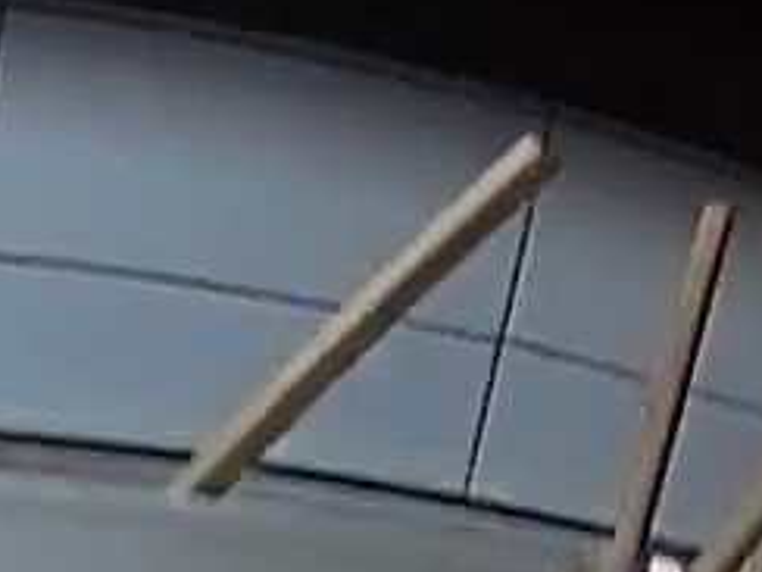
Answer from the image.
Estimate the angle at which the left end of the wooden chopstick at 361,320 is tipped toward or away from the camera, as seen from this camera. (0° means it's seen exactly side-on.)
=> Away from the camera by 7 degrees.
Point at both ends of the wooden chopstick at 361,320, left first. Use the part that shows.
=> 180,501 and 548,148
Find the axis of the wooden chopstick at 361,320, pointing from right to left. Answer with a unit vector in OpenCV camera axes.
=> [-0.68, 0.73, 0.11]
